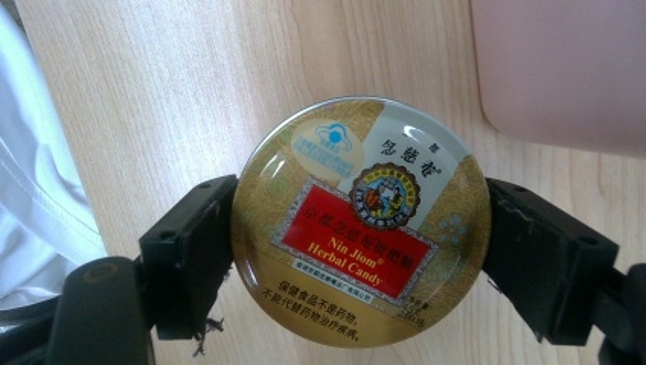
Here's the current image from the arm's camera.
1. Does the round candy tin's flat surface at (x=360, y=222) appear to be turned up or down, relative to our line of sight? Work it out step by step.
Normal (right, down, forward): x=0.00, y=0.18, z=-0.98
Result: Down.
